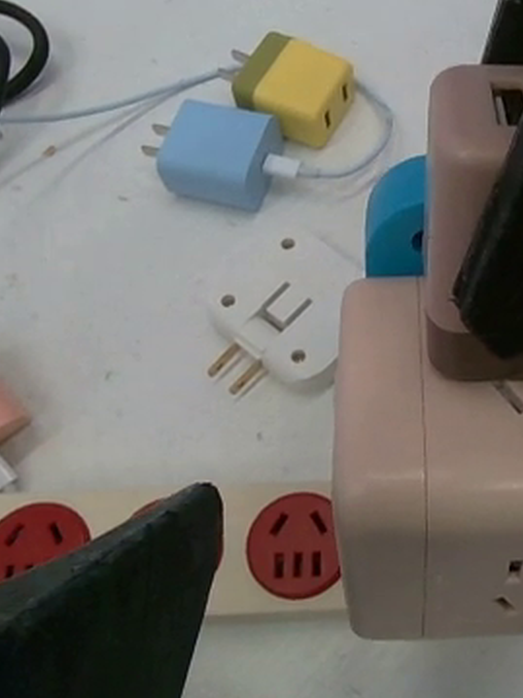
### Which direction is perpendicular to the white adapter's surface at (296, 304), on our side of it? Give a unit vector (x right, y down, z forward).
[-0.22, -0.40, -0.89]

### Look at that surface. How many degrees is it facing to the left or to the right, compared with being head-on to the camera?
Left by 12 degrees.

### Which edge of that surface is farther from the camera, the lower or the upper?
Upper.

